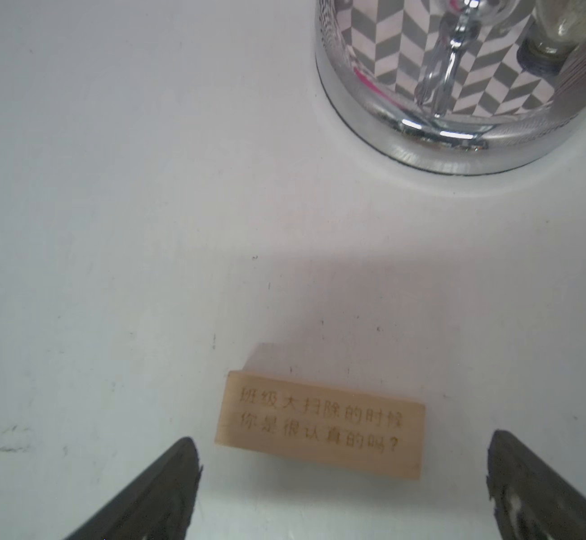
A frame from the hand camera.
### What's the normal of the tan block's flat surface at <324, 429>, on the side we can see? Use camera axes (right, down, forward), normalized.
(-0.19, -0.32, -0.93)

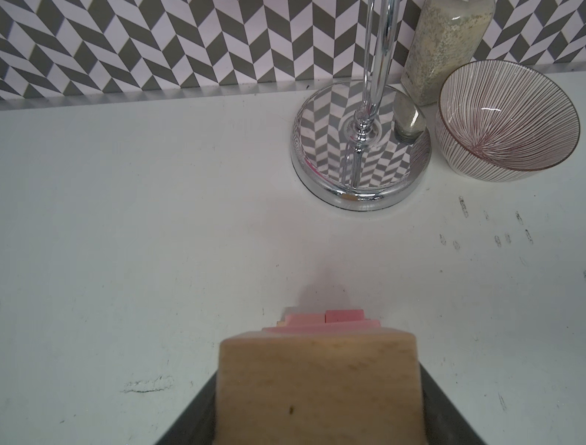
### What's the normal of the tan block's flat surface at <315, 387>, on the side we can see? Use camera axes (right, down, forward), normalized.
(-0.09, -0.23, -0.97)

